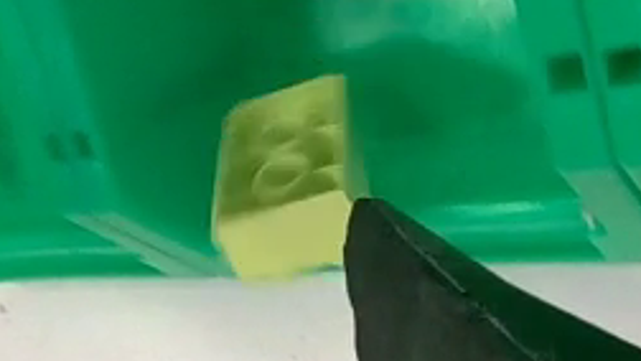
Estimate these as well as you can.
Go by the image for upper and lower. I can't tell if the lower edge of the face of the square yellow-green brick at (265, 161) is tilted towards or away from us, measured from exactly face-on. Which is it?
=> Towards us
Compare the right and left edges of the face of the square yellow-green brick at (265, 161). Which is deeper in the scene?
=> The left edge
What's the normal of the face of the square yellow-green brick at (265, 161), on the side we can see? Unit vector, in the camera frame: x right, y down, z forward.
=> x=-0.39, y=-0.69, z=-0.62
